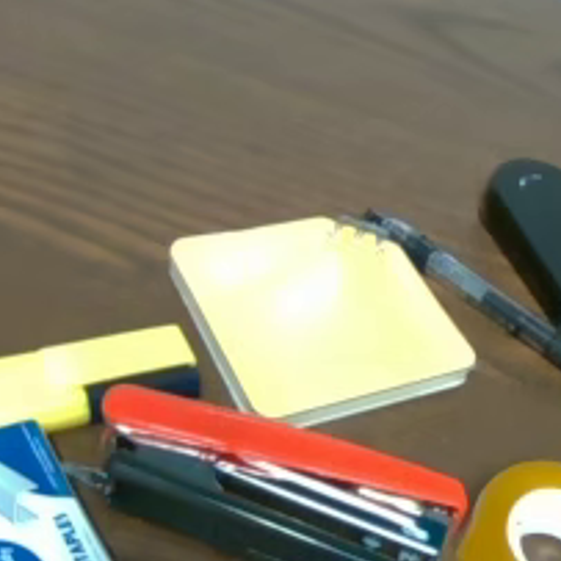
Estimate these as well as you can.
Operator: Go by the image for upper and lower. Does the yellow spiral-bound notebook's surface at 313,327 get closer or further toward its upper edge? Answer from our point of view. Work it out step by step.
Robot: Normal (right, down, forward): (0.14, -0.71, -0.69)
Result: further
